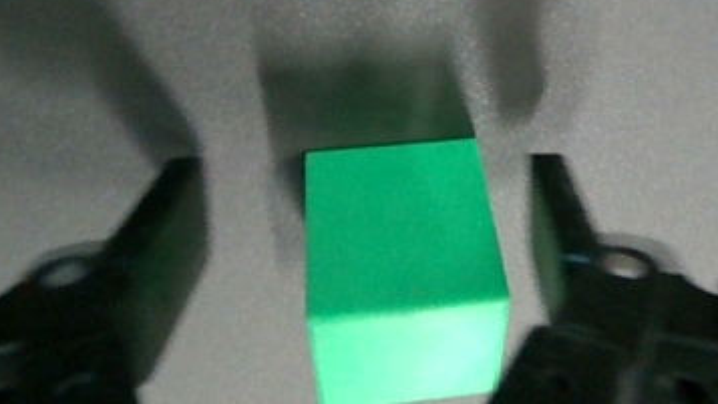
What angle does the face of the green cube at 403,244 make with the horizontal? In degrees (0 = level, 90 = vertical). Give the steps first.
Normal (right, down, forward): (-0.05, -0.54, -0.84)
Up: (0.07, 0.82, -0.57)
Result: 88°

